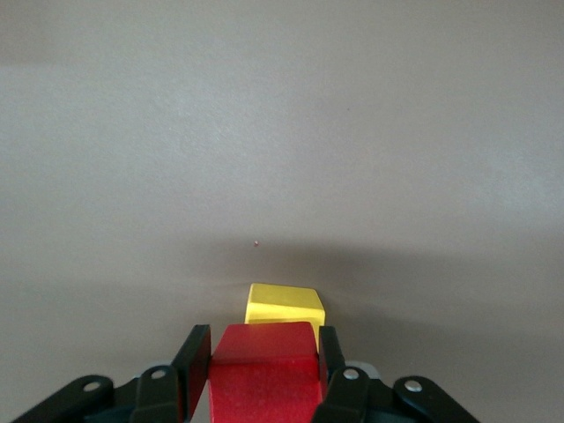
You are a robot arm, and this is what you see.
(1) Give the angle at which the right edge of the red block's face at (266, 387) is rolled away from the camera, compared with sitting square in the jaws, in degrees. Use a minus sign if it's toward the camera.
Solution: 1
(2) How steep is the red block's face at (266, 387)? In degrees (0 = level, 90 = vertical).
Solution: 6 deg
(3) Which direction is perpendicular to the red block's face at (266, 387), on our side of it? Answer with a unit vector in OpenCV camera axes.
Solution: (0.01, -0.03, -1.00)
